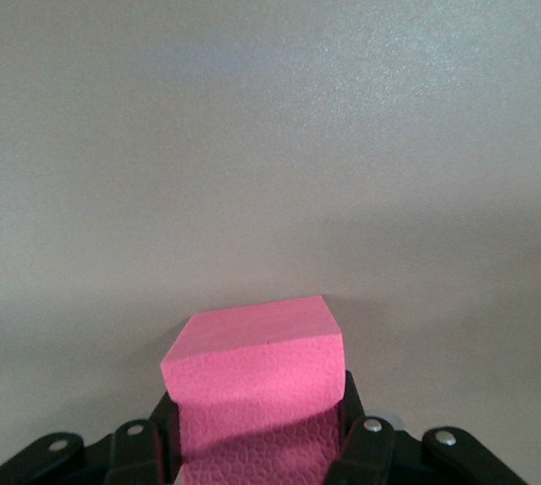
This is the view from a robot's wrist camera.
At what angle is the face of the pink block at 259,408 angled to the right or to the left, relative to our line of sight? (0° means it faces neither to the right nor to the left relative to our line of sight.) Left by 2 degrees
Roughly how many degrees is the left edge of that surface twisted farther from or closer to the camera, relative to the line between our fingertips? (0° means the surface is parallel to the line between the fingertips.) Closer by 2 degrees
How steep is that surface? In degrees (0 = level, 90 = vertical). 8 degrees
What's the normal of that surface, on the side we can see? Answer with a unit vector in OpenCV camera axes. (-0.01, 0.02, -1.00)
